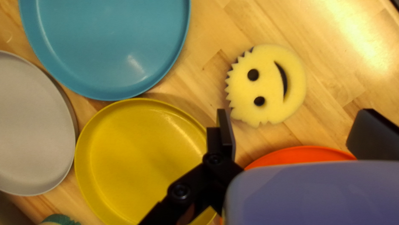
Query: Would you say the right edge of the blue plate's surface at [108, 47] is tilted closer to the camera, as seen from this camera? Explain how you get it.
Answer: Normal (right, down, forward): x=-0.15, y=0.23, z=-0.96
Result: Yes.
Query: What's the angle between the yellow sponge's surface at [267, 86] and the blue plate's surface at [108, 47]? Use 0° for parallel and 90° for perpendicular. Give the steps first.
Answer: Normal (right, down, forward): x=-0.15, y=0.22, z=-0.96
Other normal: x=-0.15, y=0.23, z=-0.96
Result: 0 degrees.
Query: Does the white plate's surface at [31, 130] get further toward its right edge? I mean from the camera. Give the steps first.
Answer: Normal (right, down, forward): x=-0.15, y=0.23, z=-0.96
Result: No.
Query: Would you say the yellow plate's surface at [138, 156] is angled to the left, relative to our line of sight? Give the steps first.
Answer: Normal (right, down, forward): x=-0.15, y=0.23, z=-0.96
Result: Yes.
